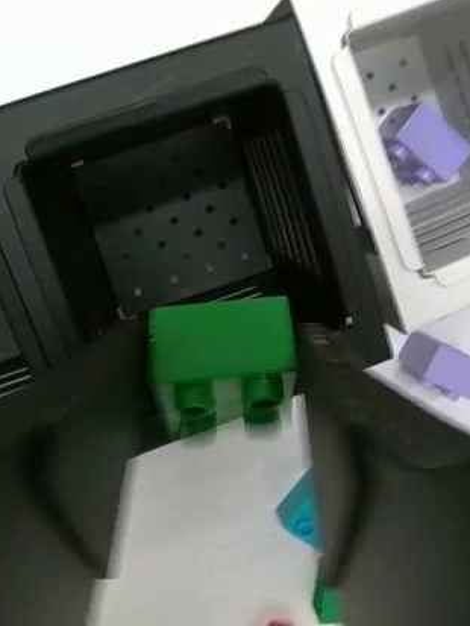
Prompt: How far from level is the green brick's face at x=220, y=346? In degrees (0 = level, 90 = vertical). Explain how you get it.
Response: Normal (right, down, forward): x=-0.02, y=-0.40, z=-0.92
Up: x=0.15, y=0.25, z=-0.96
Result: 39°.

